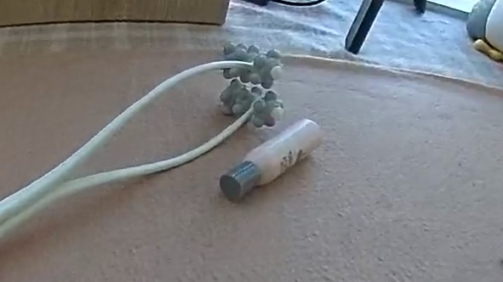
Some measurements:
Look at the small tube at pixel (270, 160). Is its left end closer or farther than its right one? Closer
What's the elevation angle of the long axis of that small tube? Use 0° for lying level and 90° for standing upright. 6 deg
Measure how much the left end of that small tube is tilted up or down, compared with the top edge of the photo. Down by 35 deg
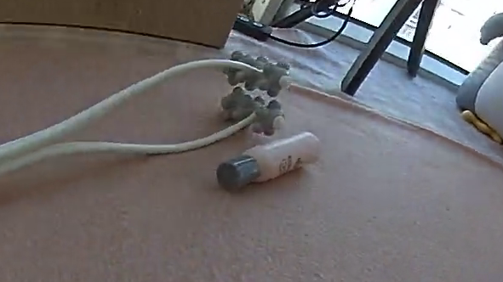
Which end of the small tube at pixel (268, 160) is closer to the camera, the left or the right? The left end
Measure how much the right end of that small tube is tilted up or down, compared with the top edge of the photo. Up by 20 deg
